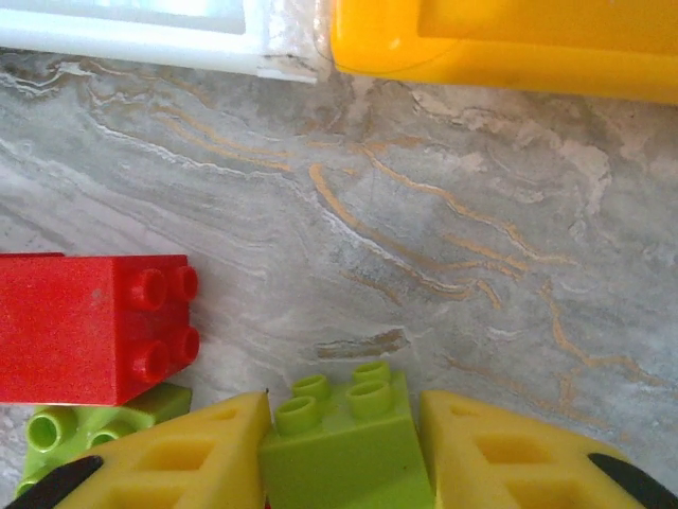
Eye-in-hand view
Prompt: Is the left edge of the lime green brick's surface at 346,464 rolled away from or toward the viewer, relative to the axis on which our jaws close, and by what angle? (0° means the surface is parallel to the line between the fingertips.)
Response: Away from the viewer by 4°.

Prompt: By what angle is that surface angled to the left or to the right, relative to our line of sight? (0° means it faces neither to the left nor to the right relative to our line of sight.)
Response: To the left by 4°.

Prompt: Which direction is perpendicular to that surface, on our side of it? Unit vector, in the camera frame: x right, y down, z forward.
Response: (-0.07, 0.00, -1.00)

